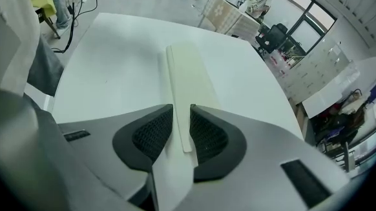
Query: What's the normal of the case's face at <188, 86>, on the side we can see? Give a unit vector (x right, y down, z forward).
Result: (0.38, -0.19, -0.91)
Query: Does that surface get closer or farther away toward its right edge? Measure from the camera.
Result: farther away
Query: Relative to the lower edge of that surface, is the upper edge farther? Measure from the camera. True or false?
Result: true
